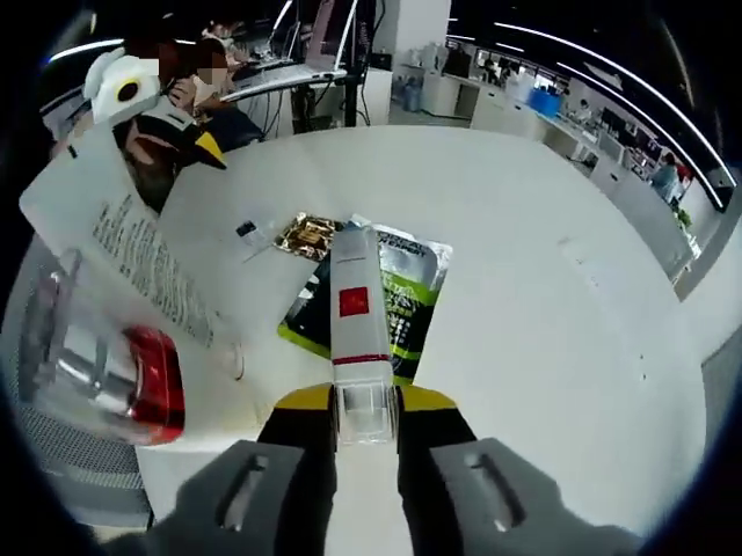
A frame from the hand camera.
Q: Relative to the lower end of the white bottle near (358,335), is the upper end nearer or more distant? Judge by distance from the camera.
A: more distant
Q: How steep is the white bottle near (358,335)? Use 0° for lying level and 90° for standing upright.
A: 5 degrees
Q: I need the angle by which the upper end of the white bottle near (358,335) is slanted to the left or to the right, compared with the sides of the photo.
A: to the left by 4 degrees
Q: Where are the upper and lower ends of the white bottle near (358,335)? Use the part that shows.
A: (352,225) and (366,444)
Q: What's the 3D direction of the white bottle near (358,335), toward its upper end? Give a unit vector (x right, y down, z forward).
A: x=-0.08, y=-0.86, z=0.51
